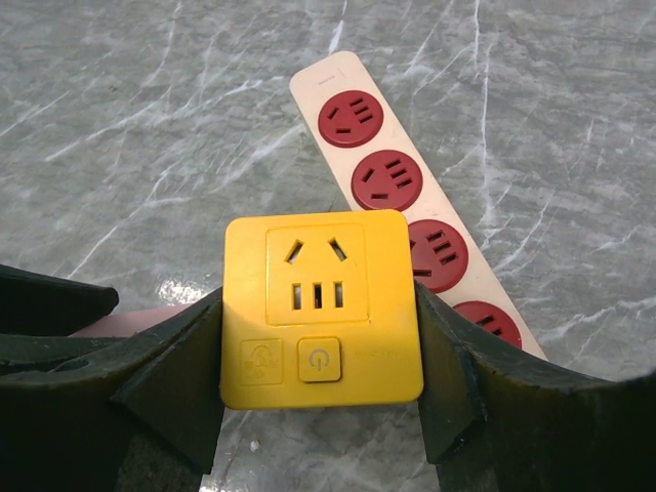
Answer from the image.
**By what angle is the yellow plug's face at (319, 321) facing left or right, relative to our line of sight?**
2 deg left

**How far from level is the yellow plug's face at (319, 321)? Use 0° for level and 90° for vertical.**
7 deg

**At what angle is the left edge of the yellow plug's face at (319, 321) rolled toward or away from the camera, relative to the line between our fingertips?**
1 deg toward the camera

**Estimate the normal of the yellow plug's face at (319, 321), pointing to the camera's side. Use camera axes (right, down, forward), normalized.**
x=-0.01, y=-0.24, z=-0.97

